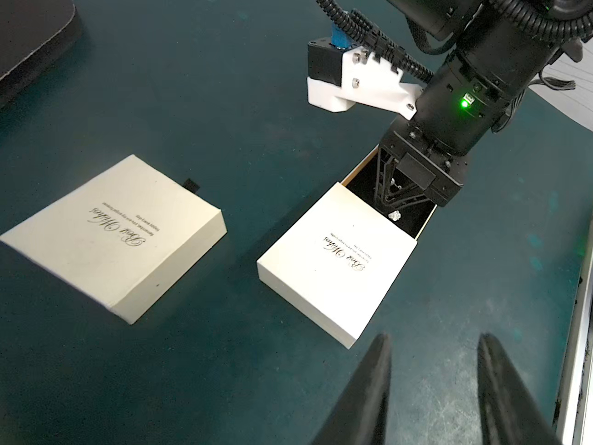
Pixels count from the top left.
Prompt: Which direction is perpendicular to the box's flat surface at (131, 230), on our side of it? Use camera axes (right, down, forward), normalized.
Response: x=0.00, y=-0.47, z=-0.88

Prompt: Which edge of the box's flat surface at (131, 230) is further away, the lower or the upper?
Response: Upper

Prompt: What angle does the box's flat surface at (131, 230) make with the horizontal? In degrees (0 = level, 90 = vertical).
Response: 1°

